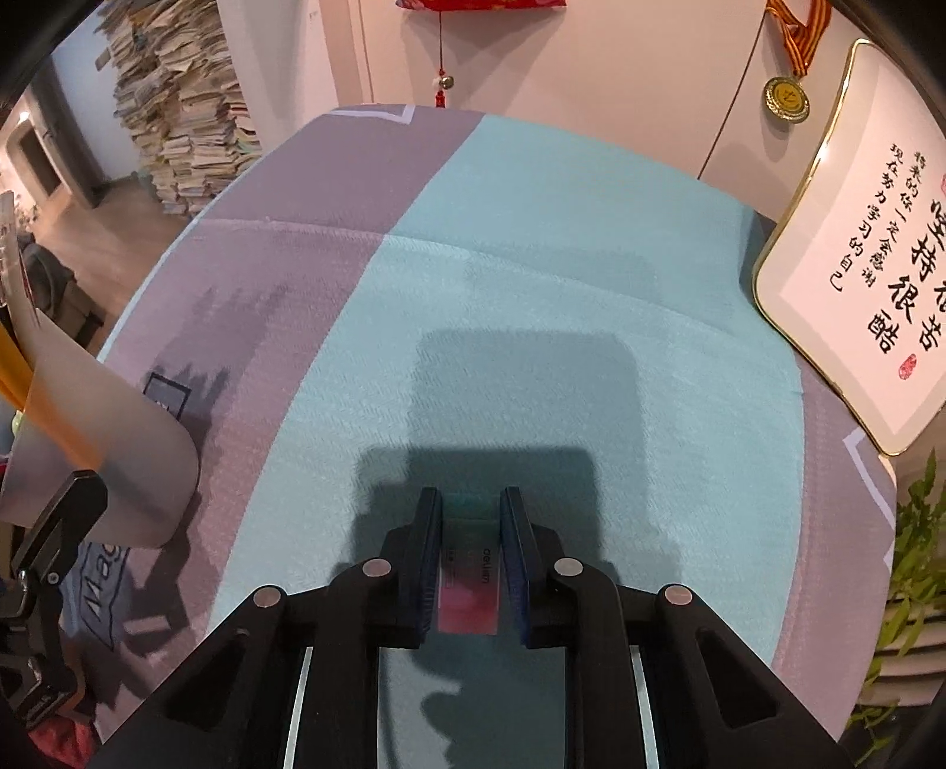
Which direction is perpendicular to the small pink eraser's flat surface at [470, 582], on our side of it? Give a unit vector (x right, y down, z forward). x=0.06, y=-0.36, z=-0.93
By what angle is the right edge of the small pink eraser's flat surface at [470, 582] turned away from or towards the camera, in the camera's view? Away by 3 degrees
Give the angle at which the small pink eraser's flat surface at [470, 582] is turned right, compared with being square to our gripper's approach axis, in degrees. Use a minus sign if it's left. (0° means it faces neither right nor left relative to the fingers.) 3
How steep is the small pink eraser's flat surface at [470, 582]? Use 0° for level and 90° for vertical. 4 degrees
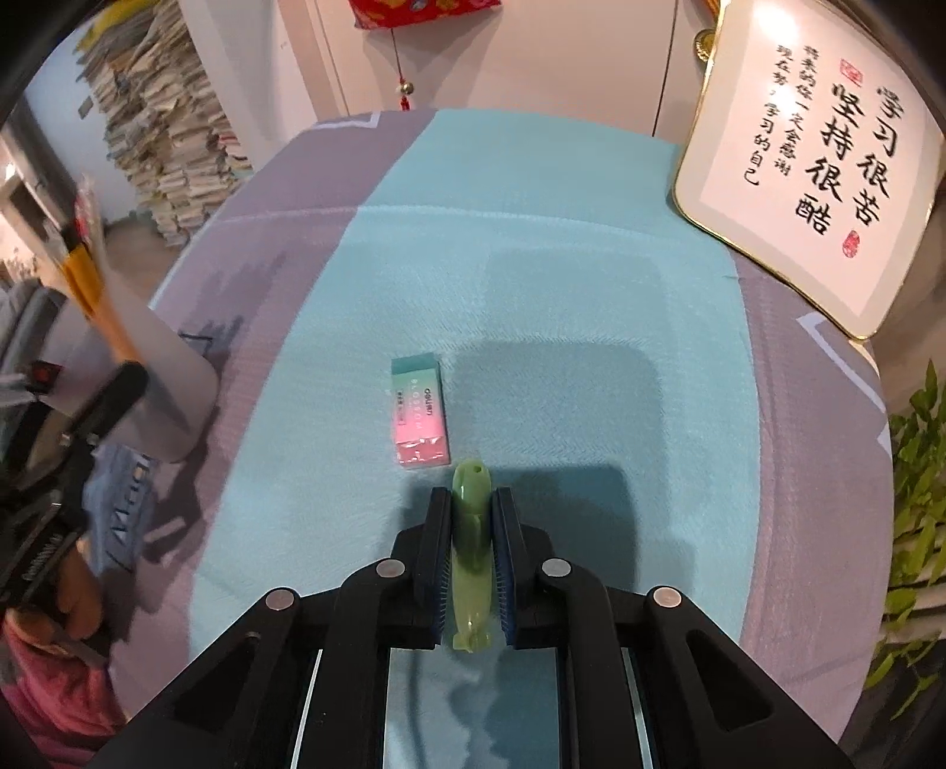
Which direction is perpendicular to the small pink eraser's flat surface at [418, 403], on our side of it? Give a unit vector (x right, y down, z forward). x=-0.10, y=-0.46, z=-0.88
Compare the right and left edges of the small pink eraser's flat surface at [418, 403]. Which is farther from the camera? Left
